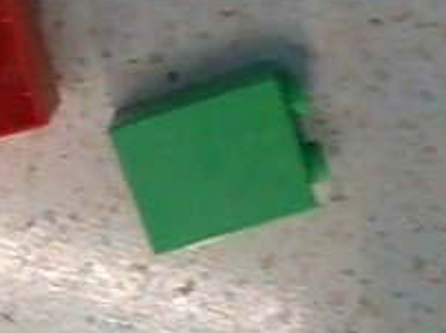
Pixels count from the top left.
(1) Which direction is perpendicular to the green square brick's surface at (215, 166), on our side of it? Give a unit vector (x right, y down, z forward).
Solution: x=0.02, y=0.34, z=-0.94
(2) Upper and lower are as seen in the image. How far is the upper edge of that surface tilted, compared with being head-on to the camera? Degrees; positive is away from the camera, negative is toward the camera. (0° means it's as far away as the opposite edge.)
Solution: -20
